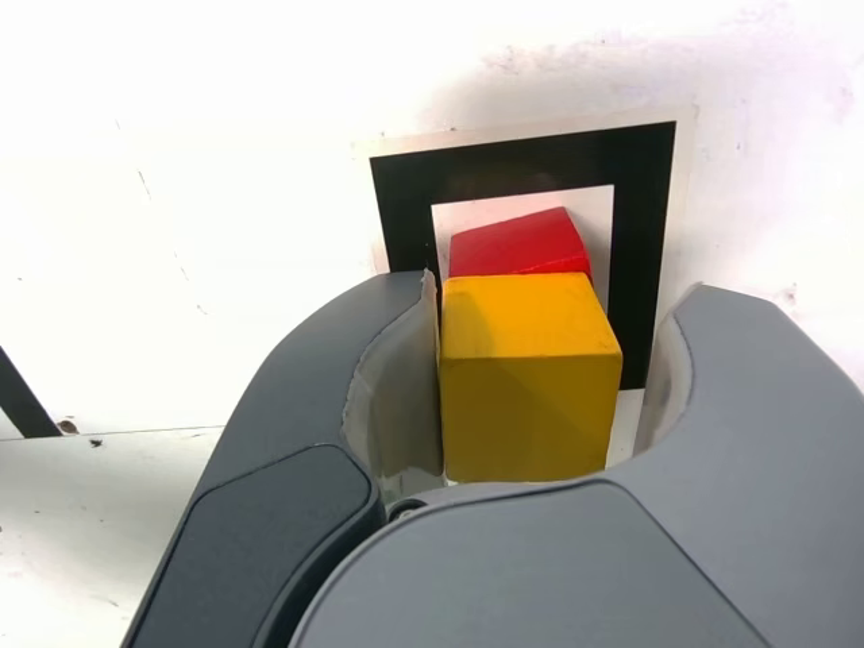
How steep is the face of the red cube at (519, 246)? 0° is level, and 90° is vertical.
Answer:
89 degrees
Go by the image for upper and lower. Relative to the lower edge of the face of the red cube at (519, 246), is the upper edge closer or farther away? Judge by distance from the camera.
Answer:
farther away
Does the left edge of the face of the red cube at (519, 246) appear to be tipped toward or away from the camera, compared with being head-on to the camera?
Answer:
away from the camera
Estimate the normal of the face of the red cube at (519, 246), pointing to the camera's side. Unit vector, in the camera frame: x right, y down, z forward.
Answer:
[-0.23, -0.84, -0.49]
